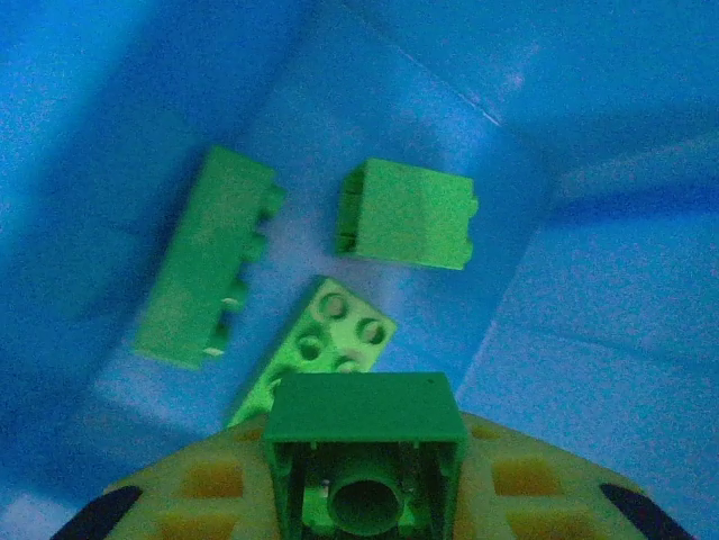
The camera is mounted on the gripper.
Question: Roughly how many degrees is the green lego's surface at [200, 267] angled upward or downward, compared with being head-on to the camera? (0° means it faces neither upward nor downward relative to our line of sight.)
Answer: down by 1°

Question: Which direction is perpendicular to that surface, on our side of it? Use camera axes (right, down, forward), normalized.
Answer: x=0.31, y=0.03, z=-0.95

